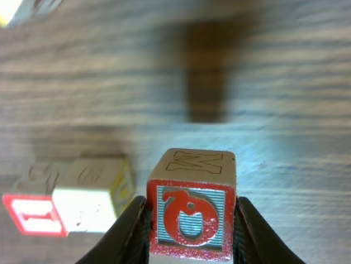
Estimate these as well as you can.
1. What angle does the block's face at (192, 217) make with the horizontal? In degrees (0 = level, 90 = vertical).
22 degrees
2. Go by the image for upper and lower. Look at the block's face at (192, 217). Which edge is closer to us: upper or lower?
The upper edge
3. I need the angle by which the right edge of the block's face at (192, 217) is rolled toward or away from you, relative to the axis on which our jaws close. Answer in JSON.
{"direction": "toward", "degrees": 7}
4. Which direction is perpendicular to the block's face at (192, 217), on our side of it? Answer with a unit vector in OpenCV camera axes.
x=-0.18, y=0.18, z=-0.97
